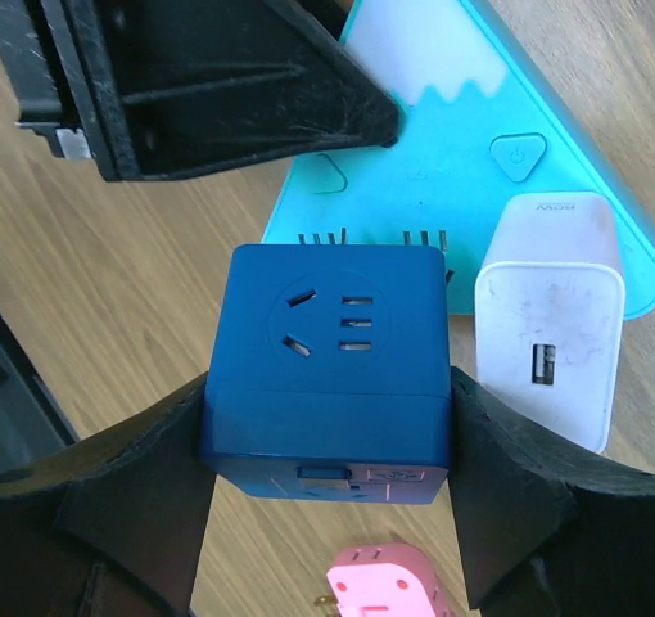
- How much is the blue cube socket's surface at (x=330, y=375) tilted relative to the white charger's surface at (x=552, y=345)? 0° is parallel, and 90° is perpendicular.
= 60 degrees.
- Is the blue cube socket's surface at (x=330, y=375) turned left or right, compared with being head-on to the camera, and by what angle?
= Left by 4 degrees.
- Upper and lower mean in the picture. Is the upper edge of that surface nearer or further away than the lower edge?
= Further away.
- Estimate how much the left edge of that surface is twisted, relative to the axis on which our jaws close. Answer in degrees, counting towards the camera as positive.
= -1
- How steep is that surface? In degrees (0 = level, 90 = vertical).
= 50 degrees.
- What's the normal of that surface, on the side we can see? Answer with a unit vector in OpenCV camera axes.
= (-0.07, -0.49, -0.87)
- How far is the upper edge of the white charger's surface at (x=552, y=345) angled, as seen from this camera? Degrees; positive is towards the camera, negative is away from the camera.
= 30
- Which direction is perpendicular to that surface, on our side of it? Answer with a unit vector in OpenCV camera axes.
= (-0.41, 0.44, -0.80)
